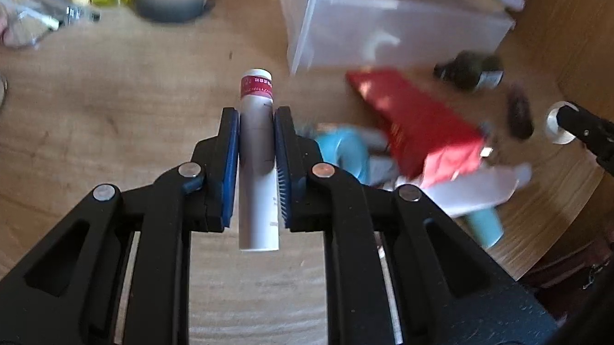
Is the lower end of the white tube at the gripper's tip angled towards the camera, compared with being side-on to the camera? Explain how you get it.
Ends: lower (x=260, y=251); upper (x=255, y=69)
Axis, upper to lower (right, down, forward): x=0.09, y=0.98, z=-0.18
Result: yes

